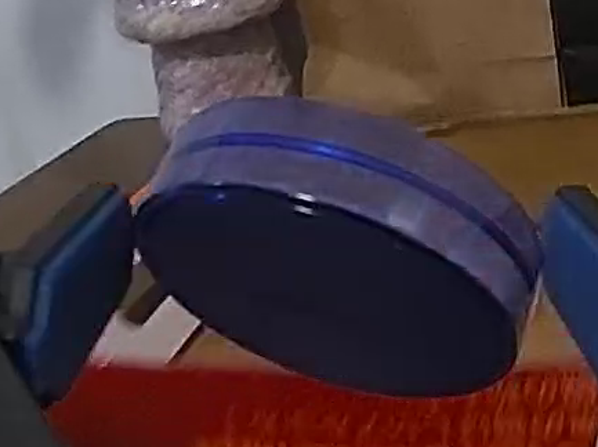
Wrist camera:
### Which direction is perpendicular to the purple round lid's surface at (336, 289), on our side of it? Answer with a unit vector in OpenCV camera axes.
[-0.32, 0.70, -0.64]

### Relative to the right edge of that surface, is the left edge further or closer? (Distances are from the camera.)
further

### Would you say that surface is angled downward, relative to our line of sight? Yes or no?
yes

